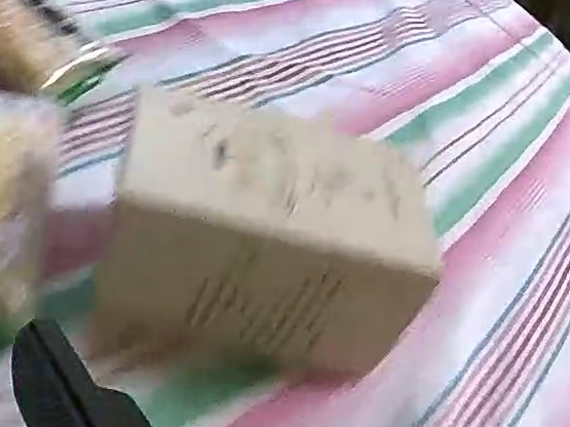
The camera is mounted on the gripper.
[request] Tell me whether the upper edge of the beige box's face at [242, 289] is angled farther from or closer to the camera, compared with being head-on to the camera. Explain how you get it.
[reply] Normal (right, down, forward): [0.08, 0.65, -0.76]
Result: closer
